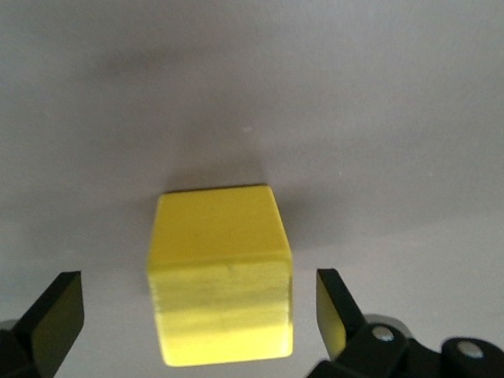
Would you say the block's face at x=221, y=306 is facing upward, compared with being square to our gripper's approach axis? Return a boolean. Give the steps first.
Normal (right, down, forward): [0.08, 0.44, -0.90]
Fingers: [-0.07, -0.25, 0.97]
Result: False
